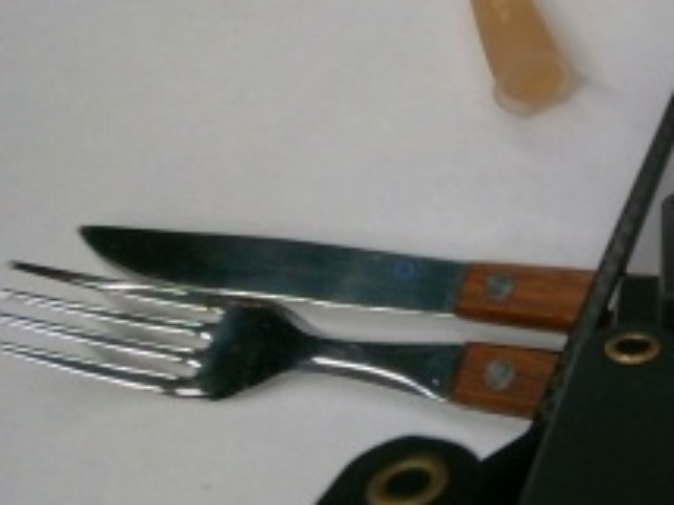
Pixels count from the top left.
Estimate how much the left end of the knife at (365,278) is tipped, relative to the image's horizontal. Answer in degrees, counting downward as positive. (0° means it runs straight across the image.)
-6
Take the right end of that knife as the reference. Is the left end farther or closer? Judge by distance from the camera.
farther
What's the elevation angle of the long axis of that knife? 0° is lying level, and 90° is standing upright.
2 deg
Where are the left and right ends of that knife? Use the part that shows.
(78,247) and (588,303)
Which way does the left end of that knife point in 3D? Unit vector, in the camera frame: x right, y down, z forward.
x=-0.80, y=-0.10, z=0.59
